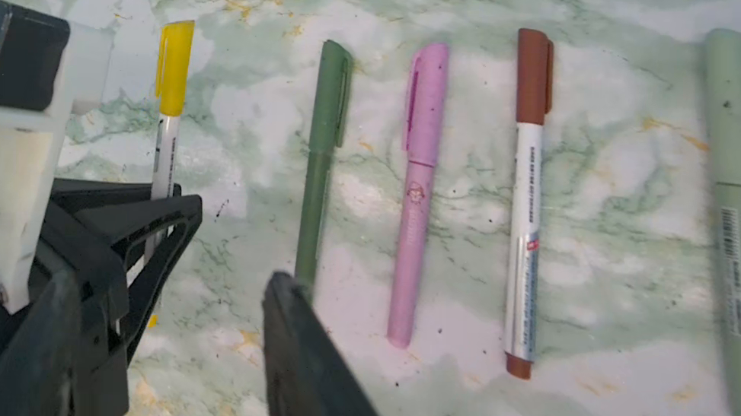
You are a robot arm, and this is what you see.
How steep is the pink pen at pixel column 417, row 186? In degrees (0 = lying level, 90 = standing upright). 0 degrees.
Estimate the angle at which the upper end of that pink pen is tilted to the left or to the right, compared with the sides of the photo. 6 degrees right.
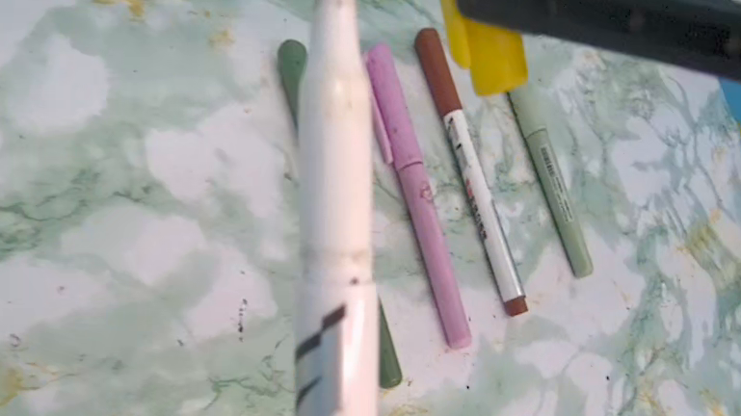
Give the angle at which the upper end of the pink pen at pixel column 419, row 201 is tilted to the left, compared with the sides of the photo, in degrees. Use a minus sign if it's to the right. 17
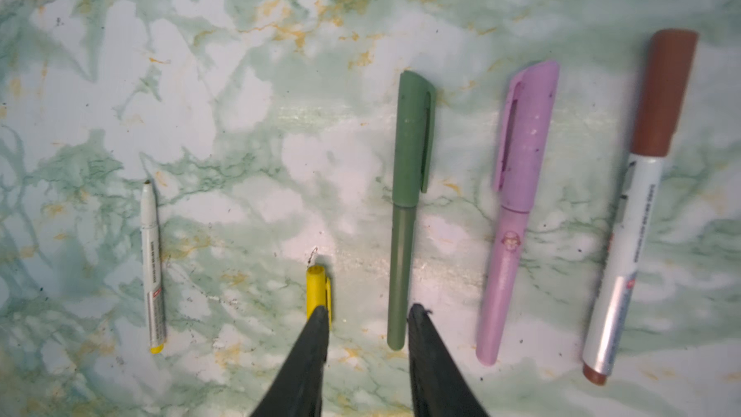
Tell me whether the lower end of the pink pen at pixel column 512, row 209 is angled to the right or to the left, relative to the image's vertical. Left.
